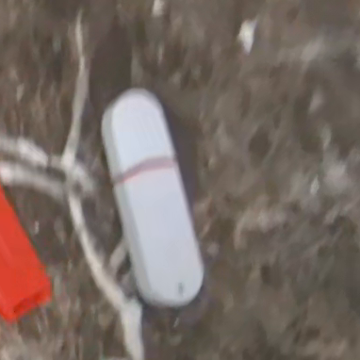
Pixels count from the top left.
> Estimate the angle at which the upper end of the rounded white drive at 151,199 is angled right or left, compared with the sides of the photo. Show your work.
Ends: upper 126,89; lower 175,308
Result: 13 deg left
